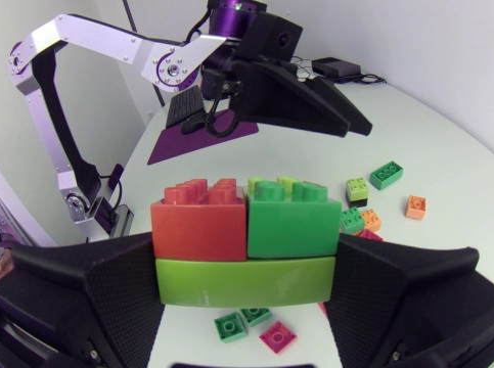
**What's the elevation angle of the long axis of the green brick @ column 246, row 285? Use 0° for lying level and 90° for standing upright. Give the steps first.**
Ends: right column 336, row 277; left column 155, row 282
Axis, left to right (right, down, forward): x=1.00, y=-0.02, z=0.03
Up: x=-0.24, y=-0.74, z=-0.62
Result: 14°

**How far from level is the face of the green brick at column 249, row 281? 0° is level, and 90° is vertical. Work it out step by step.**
Normal (right, down, forward): x=0.03, y=0.09, z=-1.00
Up: x=-0.24, y=-0.74, z=-0.62
Result: 57°

